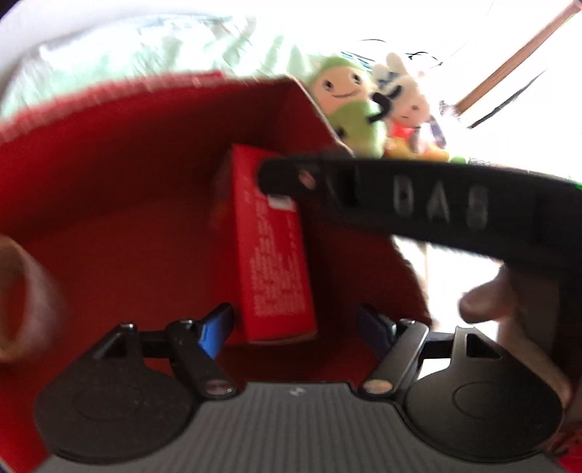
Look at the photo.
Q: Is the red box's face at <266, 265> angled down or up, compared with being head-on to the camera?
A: Up
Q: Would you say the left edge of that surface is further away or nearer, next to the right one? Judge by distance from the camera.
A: Nearer
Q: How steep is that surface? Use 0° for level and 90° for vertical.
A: 5 deg
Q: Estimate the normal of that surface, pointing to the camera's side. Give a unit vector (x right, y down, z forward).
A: (0.48, -0.35, -0.81)
